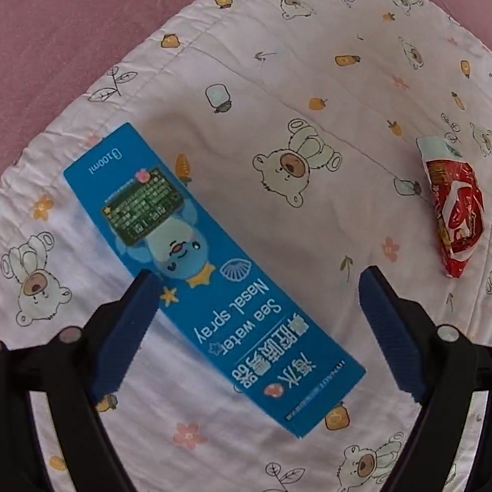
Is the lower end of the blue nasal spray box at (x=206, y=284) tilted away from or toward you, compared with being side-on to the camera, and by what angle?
toward by 6 degrees

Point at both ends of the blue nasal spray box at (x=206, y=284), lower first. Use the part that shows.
(x=332, y=410) and (x=98, y=143)

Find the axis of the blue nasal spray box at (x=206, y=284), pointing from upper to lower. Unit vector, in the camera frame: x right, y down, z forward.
(0.67, 0.74, -0.08)

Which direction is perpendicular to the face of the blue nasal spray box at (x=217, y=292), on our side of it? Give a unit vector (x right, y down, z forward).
(0.09, -0.20, -0.98)

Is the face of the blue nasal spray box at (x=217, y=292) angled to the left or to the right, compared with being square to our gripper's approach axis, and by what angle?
right by 9 degrees

